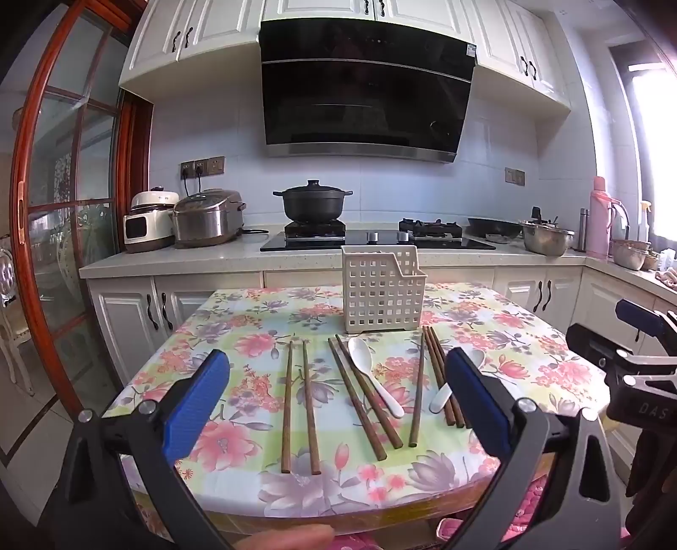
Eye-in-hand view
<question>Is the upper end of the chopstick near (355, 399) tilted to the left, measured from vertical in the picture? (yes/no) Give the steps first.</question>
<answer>Ends: upper (328, 338); lower (383, 460)
Result: Yes</answer>
